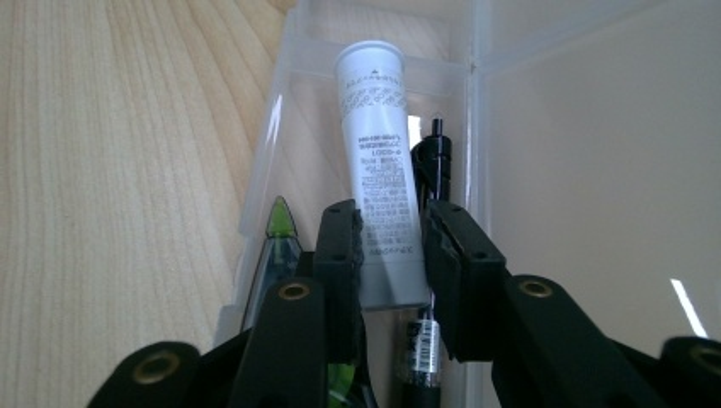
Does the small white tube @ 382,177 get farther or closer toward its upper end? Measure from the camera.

farther

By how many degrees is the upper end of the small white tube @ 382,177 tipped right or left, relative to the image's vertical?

left by 8°

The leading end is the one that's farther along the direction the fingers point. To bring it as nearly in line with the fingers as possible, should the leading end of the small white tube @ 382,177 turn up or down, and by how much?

turn it down by 62°

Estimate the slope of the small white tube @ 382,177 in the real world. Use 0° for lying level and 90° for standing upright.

6°

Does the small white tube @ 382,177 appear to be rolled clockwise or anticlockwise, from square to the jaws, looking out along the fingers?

anticlockwise

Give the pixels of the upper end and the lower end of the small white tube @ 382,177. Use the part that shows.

363,42 and 401,308

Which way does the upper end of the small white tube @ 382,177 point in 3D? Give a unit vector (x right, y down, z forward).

x=-0.12, y=-0.98, z=0.17

